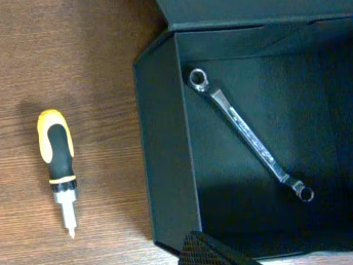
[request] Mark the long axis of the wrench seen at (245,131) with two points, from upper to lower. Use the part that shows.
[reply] (192,69) and (305,203)
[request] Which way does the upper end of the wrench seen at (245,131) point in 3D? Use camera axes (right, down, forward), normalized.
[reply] (-0.60, -0.78, -0.20)
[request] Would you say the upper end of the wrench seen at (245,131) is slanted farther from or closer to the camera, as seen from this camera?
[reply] Closer.
